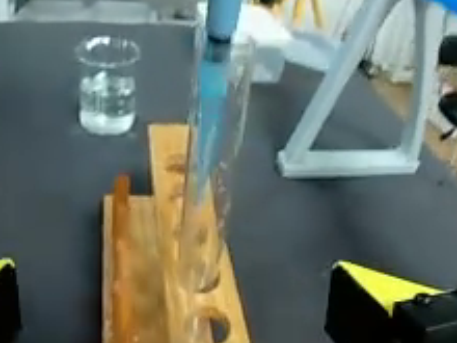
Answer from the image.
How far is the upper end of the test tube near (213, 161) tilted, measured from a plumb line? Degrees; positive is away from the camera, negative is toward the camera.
-1
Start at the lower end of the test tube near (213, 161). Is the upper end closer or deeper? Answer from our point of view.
Closer.
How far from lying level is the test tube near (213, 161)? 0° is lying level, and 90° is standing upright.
88°.
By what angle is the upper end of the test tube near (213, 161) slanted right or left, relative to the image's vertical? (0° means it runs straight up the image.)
Right by 8°.
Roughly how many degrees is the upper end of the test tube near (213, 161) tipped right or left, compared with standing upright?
Left by 2°.
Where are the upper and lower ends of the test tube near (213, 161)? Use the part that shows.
(229, 28) and (194, 292)
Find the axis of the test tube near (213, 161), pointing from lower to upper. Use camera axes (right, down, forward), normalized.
[0.12, -0.76, -0.64]
